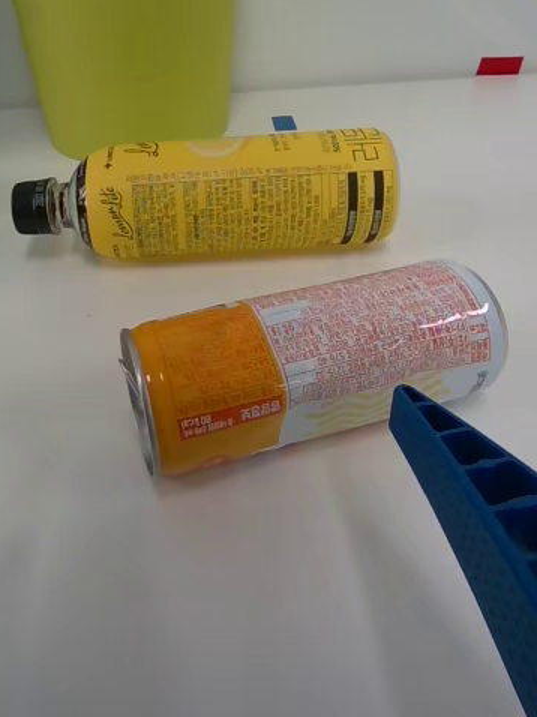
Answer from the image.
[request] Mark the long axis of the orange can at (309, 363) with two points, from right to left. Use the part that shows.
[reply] (500, 310) and (133, 411)
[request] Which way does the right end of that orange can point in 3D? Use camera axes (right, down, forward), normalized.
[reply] [0.92, -0.26, 0.29]
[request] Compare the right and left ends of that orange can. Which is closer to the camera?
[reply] Left.
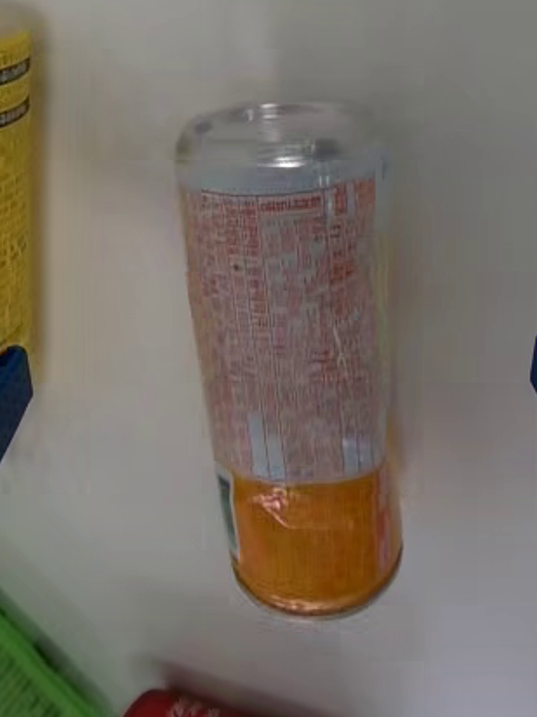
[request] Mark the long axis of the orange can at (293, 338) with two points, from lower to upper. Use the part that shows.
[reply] (321, 615) and (270, 103)
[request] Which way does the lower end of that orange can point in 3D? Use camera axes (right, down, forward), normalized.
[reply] [0.10, 0.83, 0.54]
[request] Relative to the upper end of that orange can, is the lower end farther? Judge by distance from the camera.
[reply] Yes.
